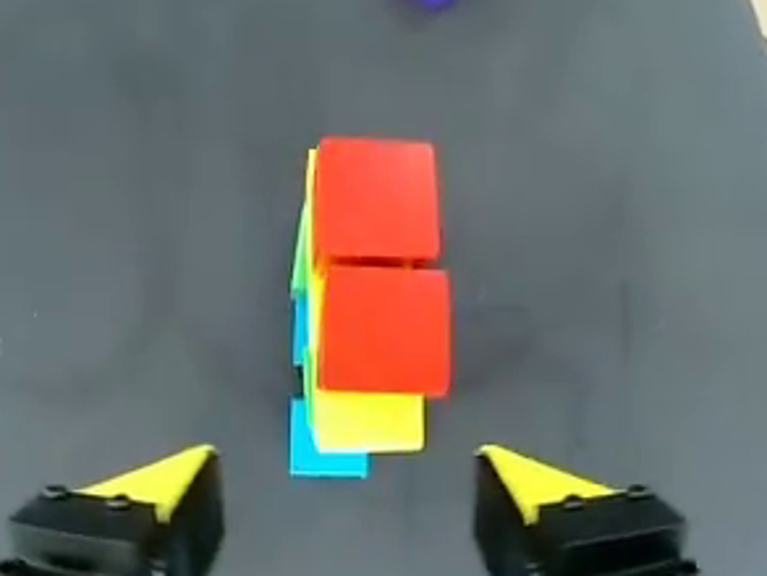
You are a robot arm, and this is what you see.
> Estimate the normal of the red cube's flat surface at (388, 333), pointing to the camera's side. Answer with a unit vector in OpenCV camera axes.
[0.15, -0.19, -0.97]
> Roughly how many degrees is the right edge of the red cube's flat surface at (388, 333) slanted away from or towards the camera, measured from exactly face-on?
Away from the camera by 9 degrees
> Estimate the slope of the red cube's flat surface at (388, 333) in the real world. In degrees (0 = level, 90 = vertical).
1 degree
